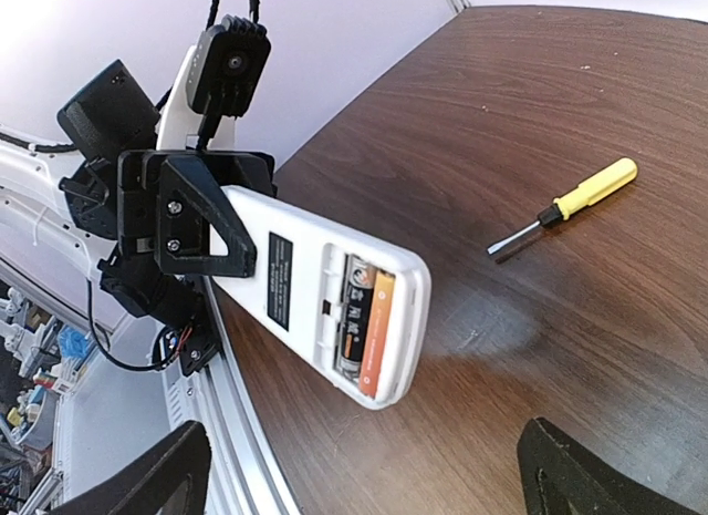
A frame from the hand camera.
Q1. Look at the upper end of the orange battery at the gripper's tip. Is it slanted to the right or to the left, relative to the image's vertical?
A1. to the right

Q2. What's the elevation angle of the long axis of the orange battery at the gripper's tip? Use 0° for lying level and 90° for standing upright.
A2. 40 deg

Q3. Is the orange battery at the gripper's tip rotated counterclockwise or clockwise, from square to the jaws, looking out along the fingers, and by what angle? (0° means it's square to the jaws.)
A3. 9 deg clockwise

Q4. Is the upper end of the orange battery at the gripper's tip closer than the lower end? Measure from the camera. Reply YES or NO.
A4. YES

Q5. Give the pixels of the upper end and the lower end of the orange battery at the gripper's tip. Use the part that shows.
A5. (386, 271) and (366, 396)

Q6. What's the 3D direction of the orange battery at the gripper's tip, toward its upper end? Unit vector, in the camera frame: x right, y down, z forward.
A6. [0.12, -0.95, -0.29]

